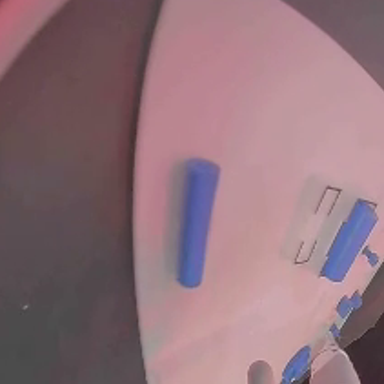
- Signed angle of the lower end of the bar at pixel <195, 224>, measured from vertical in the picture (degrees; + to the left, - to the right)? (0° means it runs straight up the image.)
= 6
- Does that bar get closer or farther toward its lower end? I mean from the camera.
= farther
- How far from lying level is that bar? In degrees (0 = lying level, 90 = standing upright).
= 5 degrees
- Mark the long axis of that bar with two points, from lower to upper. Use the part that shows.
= <190, 288> and <203, 159>
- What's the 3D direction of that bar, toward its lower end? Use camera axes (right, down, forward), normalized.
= (-0.10, 0.94, 0.33)
